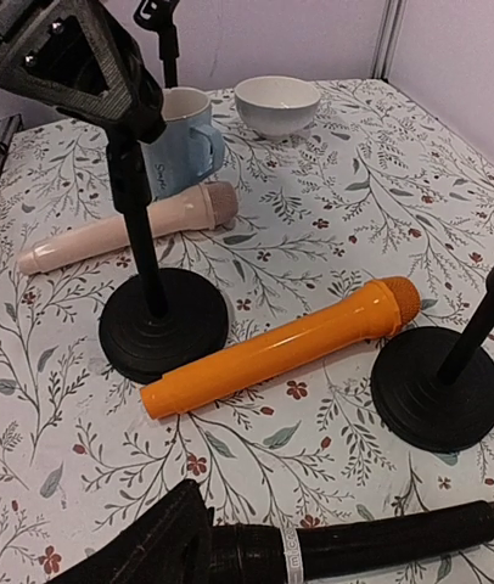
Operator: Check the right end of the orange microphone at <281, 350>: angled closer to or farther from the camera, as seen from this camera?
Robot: Farther from the camera
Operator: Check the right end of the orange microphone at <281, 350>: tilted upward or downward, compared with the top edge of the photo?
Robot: Upward
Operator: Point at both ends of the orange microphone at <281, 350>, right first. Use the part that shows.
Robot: <417, 292> and <144, 405>
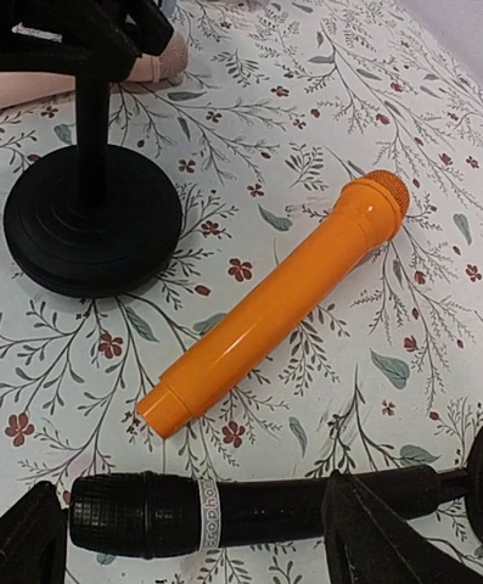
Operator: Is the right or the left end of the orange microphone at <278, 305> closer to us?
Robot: The left end
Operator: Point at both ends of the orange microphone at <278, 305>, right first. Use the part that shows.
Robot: <399, 179> and <151, 425>
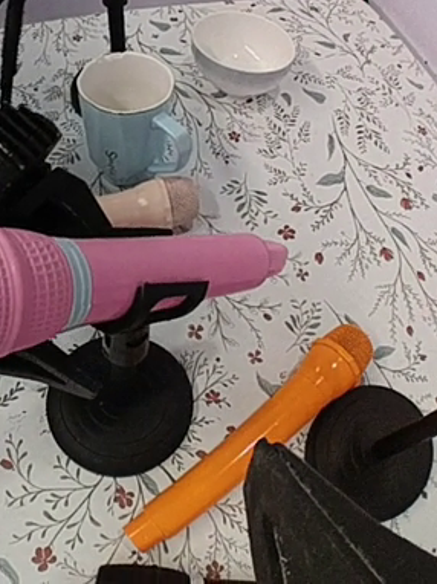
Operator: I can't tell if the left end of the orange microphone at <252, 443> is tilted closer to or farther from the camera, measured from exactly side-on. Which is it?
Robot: Closer to the camera
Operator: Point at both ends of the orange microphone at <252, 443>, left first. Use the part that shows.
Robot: <131, 540> and <363, 332>
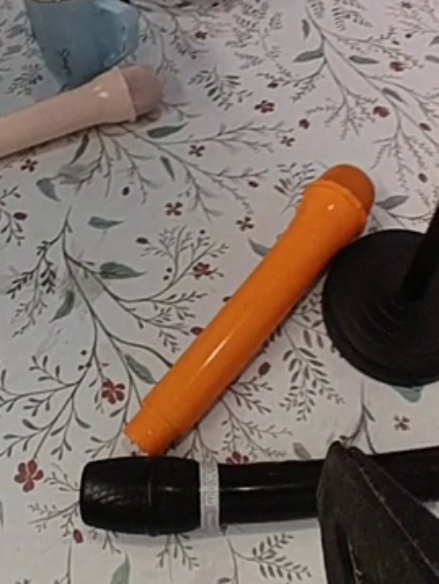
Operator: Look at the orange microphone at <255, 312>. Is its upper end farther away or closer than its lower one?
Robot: Farther away
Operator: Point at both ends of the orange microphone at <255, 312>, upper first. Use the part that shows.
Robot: <361, 170> and <140, 448>
